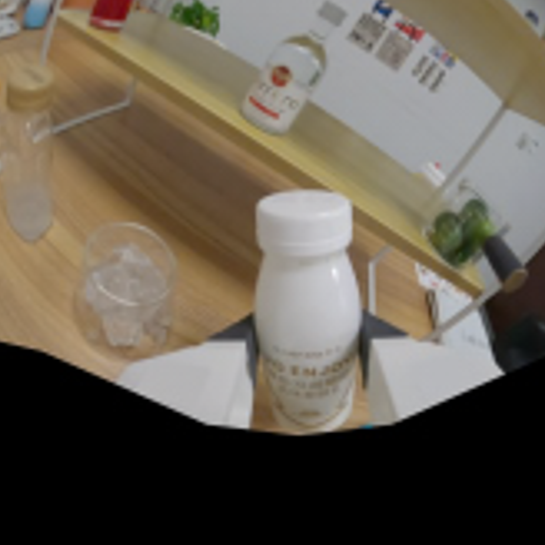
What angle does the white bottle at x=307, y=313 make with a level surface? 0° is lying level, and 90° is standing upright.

49 degrees

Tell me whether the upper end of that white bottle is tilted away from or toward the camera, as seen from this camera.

toward the camera

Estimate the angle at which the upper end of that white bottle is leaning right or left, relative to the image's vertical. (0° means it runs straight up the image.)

left by 2 degrees

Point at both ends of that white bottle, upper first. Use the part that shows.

x=301, y=190 and x=312, y=431

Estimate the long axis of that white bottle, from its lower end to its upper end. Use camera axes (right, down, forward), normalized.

(-0.07, -0.91, -0.42)

